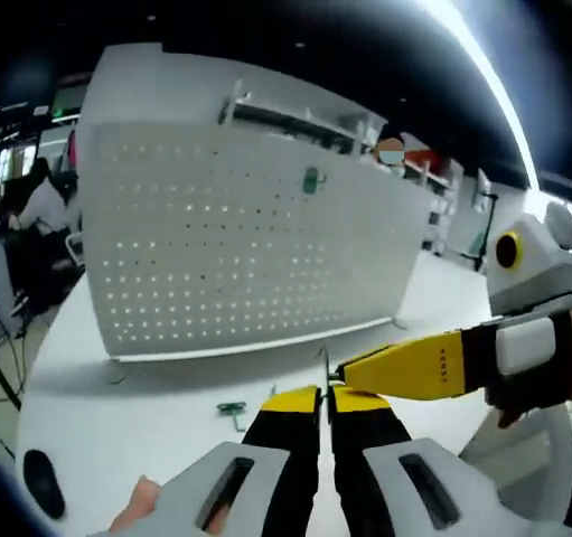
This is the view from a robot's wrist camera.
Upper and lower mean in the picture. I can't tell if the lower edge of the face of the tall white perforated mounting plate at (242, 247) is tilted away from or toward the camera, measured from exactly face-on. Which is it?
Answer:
away
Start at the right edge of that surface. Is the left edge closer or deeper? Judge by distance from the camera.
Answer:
closer
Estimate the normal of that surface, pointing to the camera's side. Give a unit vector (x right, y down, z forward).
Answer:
[0.41, 0.37, -0.83]
